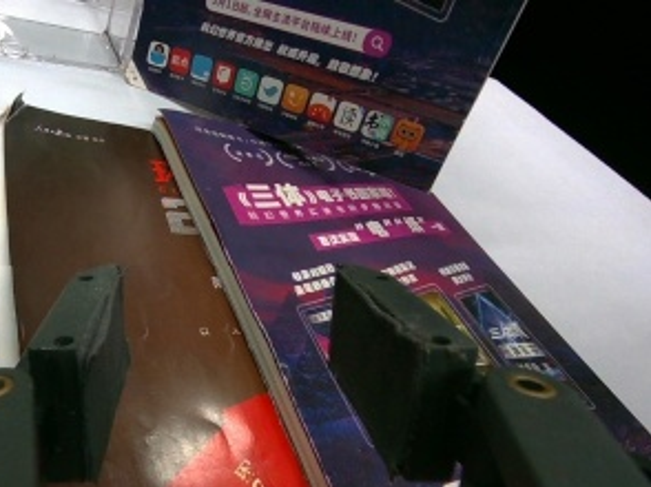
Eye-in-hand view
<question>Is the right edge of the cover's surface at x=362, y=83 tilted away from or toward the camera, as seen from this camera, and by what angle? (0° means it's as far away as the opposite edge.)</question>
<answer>Away from the camera by 11°</answer>
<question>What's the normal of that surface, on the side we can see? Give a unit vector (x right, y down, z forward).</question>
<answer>(0.12, 0.30, -0.94)</answer>
